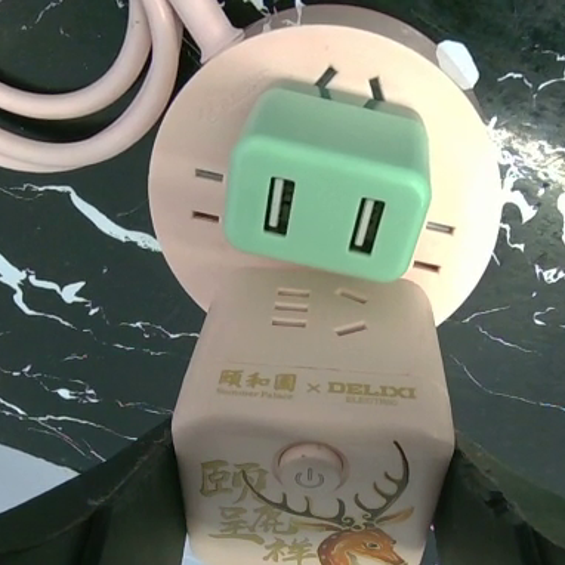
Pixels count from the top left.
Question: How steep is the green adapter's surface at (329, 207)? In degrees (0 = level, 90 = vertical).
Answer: 3°

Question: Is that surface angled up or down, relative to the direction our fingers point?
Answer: up

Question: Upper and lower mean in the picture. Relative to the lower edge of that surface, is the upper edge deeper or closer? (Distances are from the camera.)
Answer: closer

